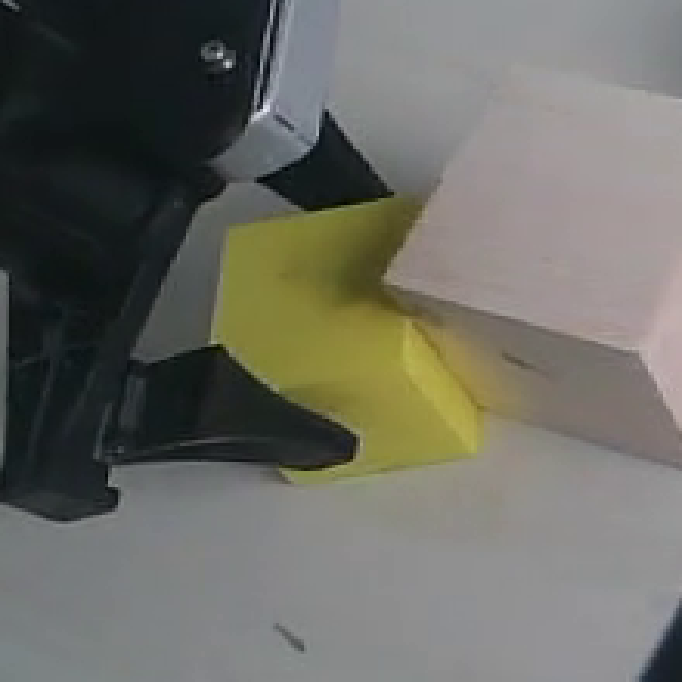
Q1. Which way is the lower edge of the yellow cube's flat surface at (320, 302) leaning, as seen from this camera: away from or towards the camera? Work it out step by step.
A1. Normal (right, down, forward): (-0.44, -0.48, -0.76)
Result: Towards.

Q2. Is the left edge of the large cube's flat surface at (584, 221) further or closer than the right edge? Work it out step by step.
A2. Normal (right, down, forward): (-0.40, -0.48, -0.78)
Result: Further.

